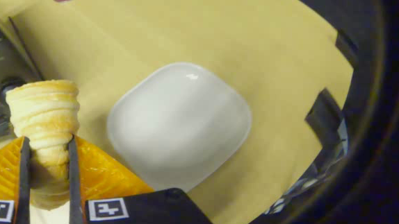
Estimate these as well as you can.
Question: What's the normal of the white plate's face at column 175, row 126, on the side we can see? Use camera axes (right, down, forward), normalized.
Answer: (0.20, -0.30, -0.93)

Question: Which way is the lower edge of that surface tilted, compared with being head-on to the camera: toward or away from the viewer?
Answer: Toward

